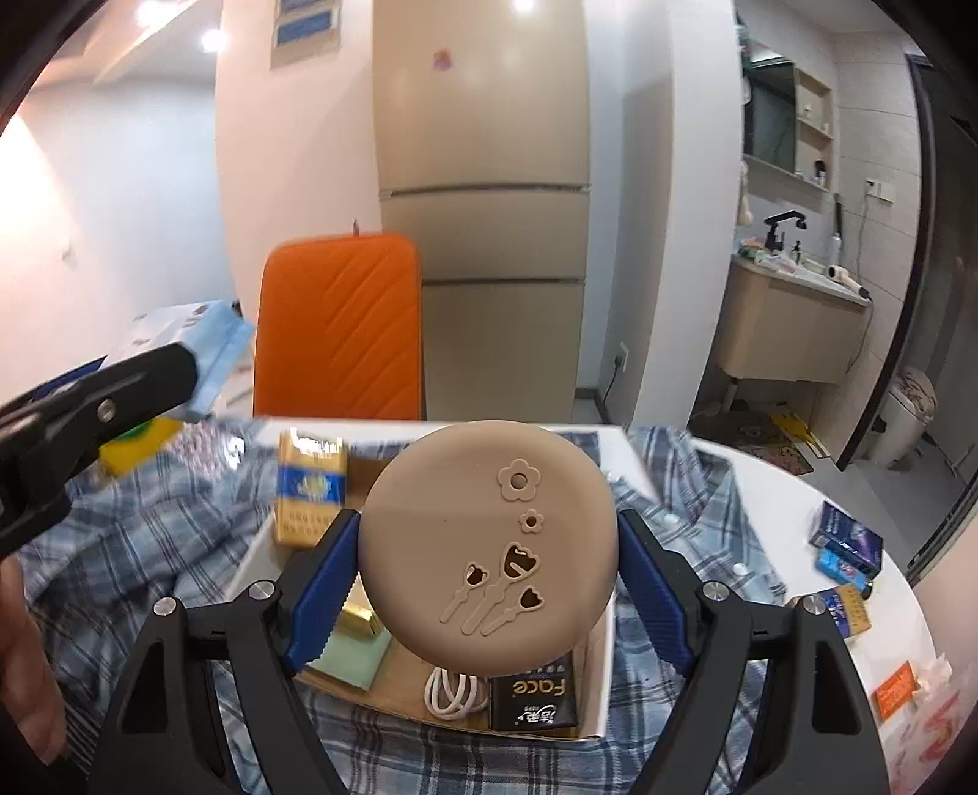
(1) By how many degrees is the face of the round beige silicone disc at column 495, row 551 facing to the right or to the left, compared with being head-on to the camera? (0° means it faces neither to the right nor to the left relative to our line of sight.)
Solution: 3 degrees left
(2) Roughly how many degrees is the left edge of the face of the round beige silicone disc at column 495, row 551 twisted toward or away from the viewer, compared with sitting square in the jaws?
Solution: 4 degrees away
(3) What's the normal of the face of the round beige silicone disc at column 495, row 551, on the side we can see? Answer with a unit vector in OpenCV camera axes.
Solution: (-0.06, -0.46, -0.89)
